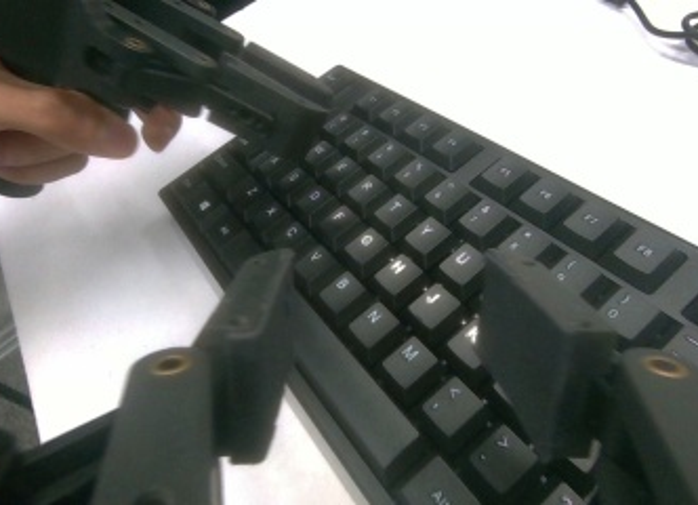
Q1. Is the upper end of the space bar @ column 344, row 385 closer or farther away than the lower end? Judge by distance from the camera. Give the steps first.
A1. Ends: upper column 288, row 309; lower column 406, row 469
Axis, lower to upper (right, down, forward): (-0.54, -0.55, 0.63)
Result: farther away

